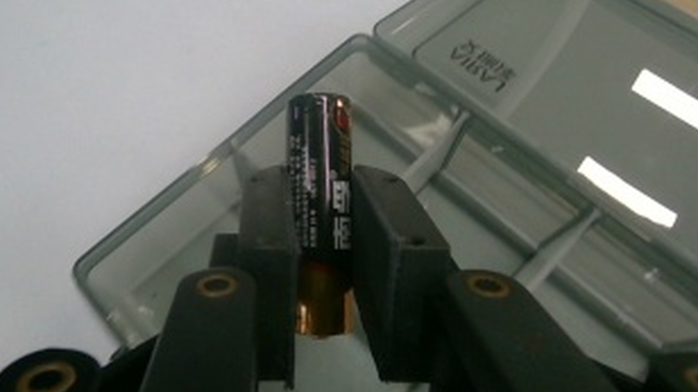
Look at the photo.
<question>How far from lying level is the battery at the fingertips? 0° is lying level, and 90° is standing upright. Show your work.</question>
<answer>Ends: lower (327, 336); upper (319, 93)
Axis, upper to lower (right, down, forward): (0.05, 0.98, -0.20)
Up: (0.06, -0.39, -0.92)
Result: 11°</answer>
